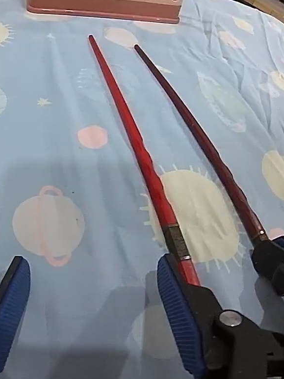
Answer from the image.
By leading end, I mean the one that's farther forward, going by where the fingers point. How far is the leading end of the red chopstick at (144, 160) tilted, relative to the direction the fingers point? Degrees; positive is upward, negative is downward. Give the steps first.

Ends: upper (90, 35); lower (191, 288)
Axis, lower to upper (right, down, forward): (-0.29, -0.81, 0.51)
Fingers: (-0.17, -0.29, 0.94)
Result: 39

